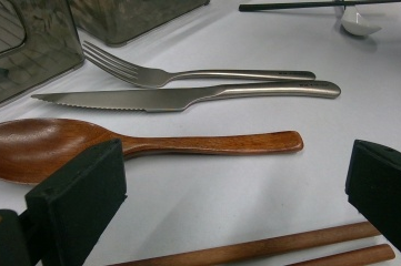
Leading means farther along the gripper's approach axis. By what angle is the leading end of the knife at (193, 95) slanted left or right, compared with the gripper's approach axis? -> right by 73°
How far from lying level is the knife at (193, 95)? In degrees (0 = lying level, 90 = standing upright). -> 0°
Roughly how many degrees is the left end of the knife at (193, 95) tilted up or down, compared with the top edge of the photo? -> down by 4°
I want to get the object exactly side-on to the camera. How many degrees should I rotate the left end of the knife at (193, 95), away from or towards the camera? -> turn it away from the camera by 16°
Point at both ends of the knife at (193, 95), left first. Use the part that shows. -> (33, 106) and (340, 85)
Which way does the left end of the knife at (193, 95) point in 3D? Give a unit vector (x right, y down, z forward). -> x=-0.97, y=0.11, z=-0.21
